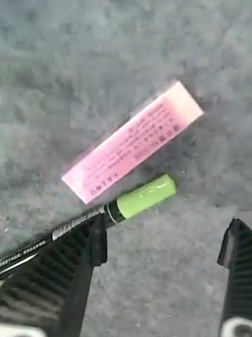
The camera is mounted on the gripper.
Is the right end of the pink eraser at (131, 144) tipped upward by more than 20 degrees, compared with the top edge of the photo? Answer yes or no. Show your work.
Ends: right (191, 96); left (72, 191)
Result: yes
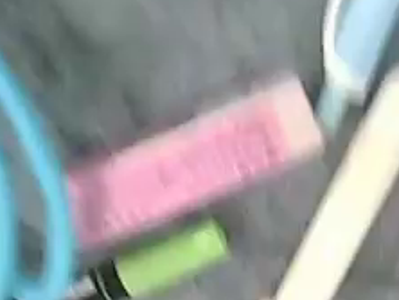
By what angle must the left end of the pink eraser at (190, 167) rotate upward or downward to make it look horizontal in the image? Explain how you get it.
Ends: left (67, 221); right (314, 112)
Result: turn it 24 degrees upward
